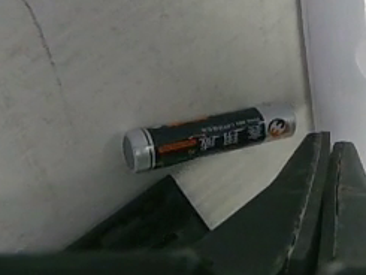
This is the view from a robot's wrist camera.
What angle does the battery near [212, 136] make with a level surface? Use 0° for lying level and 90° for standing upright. 1 degree
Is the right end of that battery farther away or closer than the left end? farther away
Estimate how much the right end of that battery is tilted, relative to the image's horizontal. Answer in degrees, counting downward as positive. -14
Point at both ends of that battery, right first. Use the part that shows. [295, 116] and [124, 157]
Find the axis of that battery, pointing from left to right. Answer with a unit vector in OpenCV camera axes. (0.92, -0.21, 0.34)
